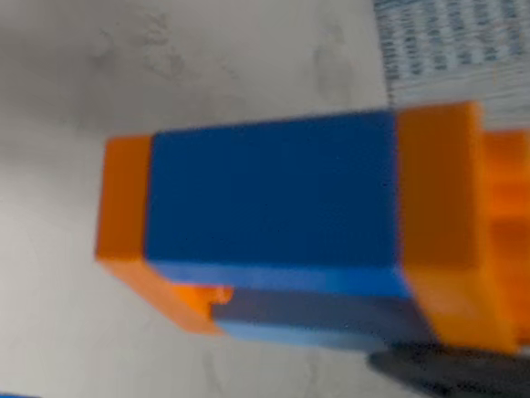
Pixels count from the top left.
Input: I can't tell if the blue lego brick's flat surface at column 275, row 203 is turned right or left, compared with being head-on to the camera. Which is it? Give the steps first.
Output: Normal (right, down, forward): (-0.18, -0.34, -0.92)
Result: Left.
